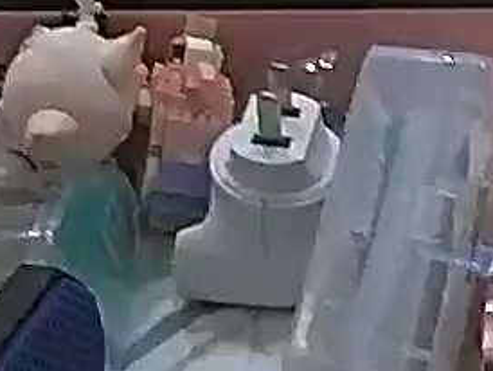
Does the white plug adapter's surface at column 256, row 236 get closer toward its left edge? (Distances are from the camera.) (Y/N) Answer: N
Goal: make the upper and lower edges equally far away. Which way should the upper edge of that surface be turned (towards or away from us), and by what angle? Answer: turn it 28° away from us
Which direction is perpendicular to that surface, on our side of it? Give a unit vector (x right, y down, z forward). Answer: x=-0.22, y=0.42, z=-0.88
